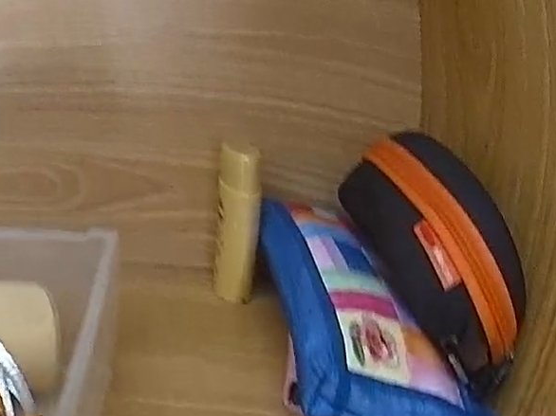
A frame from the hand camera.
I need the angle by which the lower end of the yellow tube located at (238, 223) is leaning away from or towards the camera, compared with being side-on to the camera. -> 22° away from the camera
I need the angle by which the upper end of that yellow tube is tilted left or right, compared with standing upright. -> 1° left
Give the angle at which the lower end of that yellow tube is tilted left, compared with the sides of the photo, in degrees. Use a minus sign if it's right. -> 4
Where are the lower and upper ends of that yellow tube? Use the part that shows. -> (230, 302) and (241, 143)
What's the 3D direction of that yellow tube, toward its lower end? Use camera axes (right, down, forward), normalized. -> (-0.14, 0.93, 0.34)
